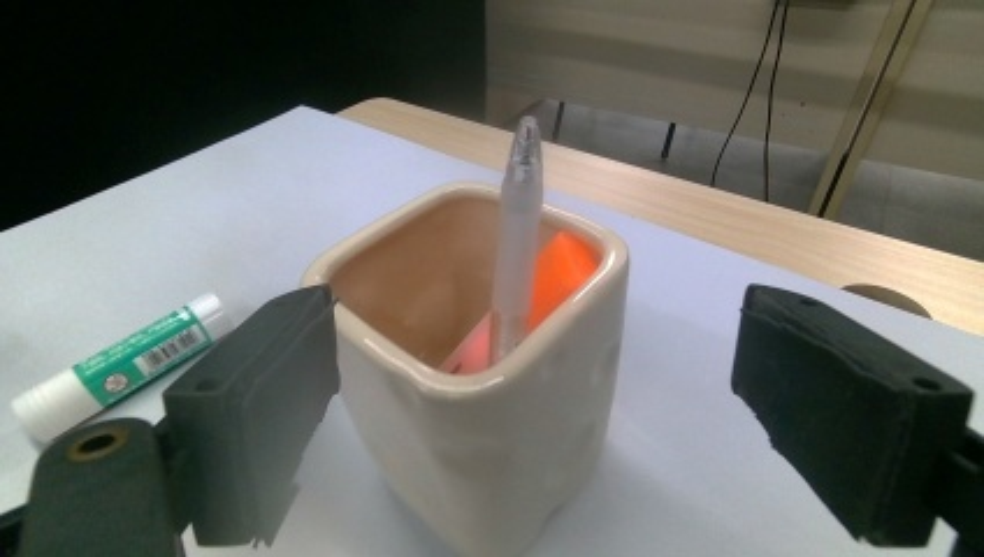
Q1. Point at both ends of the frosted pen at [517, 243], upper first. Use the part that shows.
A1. [531, 117] and [503, 364]

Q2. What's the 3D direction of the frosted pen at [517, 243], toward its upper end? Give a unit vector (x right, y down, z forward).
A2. x=0.08, y=-0.87, z=-0.48

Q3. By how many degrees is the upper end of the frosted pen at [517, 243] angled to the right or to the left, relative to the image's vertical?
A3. 6 degrees to the right

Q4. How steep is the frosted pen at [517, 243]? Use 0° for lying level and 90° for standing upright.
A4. 76 degrees

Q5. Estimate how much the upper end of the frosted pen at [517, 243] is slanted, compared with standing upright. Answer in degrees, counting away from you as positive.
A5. 12

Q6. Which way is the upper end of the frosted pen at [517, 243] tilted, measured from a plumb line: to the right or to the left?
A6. to the right

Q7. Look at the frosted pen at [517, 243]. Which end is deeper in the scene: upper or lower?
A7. the lower end

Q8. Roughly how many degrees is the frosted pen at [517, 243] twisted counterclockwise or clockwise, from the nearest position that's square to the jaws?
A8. 4 degrees clockwise

